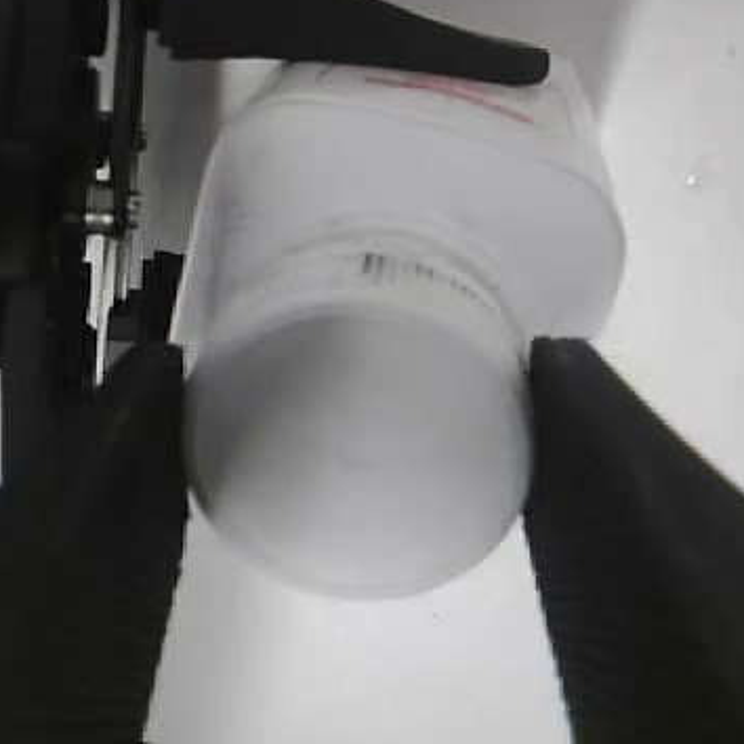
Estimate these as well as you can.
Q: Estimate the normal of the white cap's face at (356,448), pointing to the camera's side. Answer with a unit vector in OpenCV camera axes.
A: x=-0.09, y=0.43, z=-0.90
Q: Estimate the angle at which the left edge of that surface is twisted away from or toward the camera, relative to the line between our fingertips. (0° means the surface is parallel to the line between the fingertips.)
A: 7° away
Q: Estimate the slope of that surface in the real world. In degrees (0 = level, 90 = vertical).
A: 5°
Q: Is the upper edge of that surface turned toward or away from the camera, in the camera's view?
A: Toward
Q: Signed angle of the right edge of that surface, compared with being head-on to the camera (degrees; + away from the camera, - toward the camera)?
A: -7
